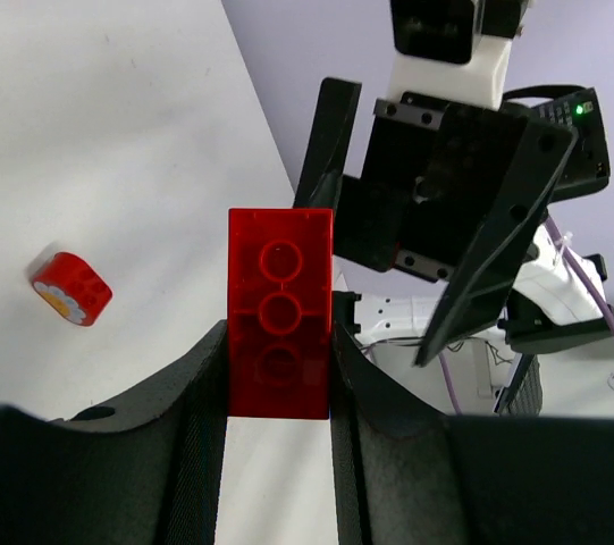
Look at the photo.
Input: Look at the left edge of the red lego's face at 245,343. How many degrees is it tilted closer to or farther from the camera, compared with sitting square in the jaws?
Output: 2° farther from the camera.
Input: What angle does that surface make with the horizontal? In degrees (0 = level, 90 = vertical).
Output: 65°.
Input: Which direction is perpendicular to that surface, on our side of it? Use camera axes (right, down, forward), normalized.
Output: (-0.02, -0.04, -1.00)
